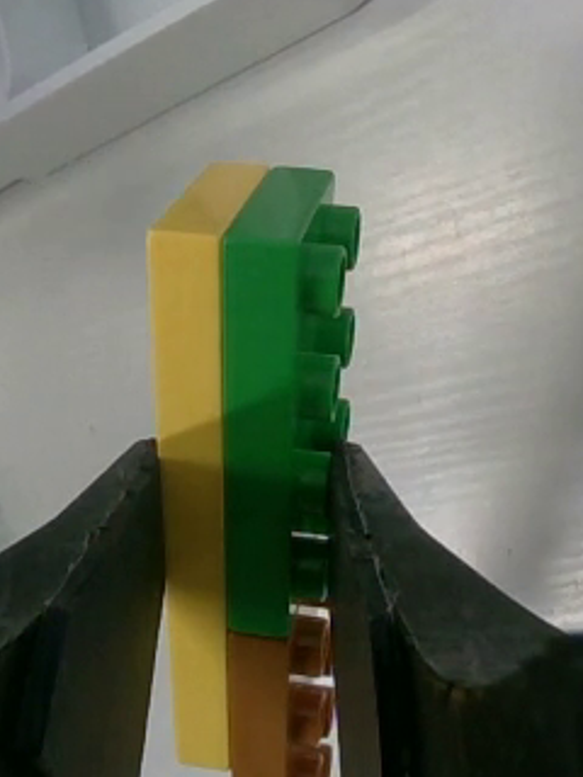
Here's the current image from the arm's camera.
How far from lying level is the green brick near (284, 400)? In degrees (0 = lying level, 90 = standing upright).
12°.
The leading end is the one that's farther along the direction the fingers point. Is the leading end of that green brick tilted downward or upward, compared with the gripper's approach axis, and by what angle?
60° up.
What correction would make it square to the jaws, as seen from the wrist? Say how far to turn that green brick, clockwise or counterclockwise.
Turn it 4° CCW.
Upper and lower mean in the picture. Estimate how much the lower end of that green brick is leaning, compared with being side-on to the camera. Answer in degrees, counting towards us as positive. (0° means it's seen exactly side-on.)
-25
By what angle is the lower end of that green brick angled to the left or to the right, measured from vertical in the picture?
3° left.
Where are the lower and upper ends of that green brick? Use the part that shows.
(271, 637) and (298, 169)
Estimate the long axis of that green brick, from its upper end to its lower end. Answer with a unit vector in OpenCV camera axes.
(-0.05, 0.92, 0.39)
